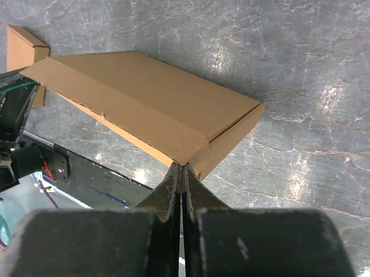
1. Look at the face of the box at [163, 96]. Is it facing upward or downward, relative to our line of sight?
up
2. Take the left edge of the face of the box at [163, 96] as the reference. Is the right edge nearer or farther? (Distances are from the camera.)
farther
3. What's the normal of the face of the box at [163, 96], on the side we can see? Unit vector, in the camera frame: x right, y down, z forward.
x=0.22, y=-0.82, z=-0.52
